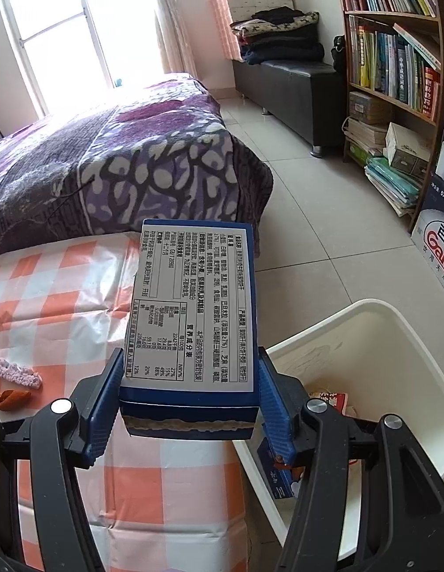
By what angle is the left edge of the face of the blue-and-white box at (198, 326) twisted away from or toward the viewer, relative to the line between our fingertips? 0°
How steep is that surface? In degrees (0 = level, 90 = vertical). 14°
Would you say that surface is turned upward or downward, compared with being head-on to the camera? Upward
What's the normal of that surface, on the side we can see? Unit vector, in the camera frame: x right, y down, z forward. (0.10, -0.44, -0.89)
